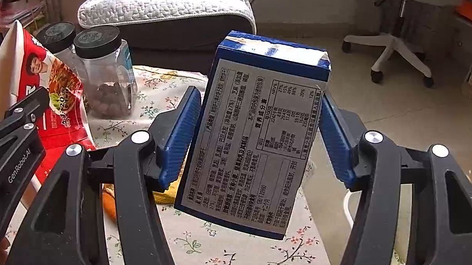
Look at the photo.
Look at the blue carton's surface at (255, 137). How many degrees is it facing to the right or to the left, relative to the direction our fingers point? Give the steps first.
Normal (right, down, forward): (-0.18, 0.00, -0.98)
Fingers: (0.08, -0.63, 0.78)
Result: To the left by 7 degrees
